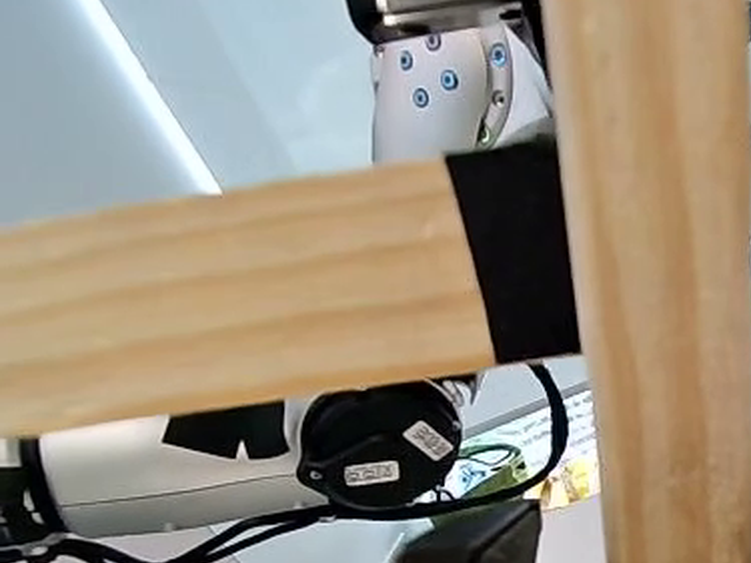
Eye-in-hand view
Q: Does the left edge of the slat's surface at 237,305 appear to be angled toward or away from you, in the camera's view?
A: Away.
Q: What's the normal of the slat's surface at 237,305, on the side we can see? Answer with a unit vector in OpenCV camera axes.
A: [-0.33, -0.13, -0.93]
